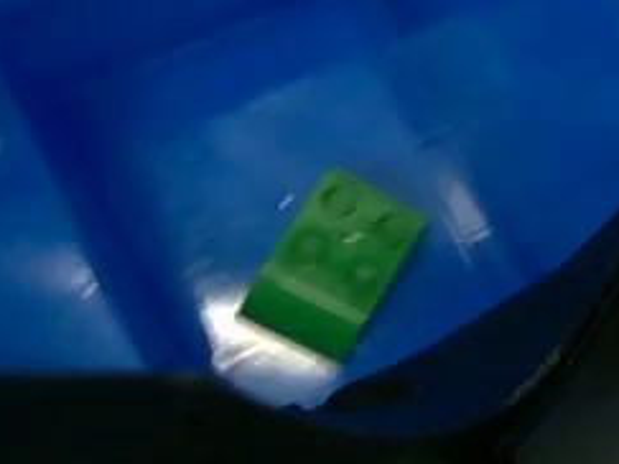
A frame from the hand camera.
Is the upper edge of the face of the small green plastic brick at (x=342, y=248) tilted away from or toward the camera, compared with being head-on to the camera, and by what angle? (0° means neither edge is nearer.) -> 3° away
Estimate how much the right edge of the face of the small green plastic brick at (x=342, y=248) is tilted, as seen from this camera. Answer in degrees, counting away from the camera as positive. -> -3
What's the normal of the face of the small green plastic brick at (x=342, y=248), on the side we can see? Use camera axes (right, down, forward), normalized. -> [-0.07, -0.08, -0.99]
